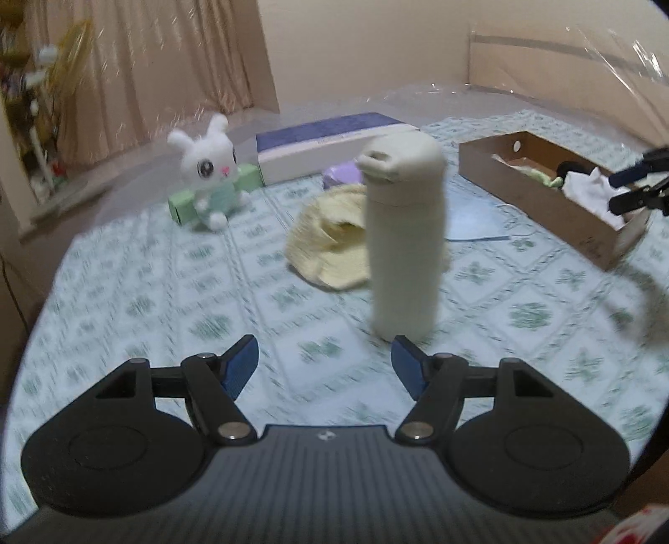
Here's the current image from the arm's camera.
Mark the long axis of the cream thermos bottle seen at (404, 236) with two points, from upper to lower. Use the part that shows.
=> (405, 130) and (398, 341)
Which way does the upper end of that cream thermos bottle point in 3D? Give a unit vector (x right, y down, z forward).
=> [-0.08, -0.81, -0.58]
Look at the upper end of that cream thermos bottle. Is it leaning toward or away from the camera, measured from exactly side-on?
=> Toward
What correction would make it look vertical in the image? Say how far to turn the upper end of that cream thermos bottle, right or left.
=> Turn it left by 2 deg
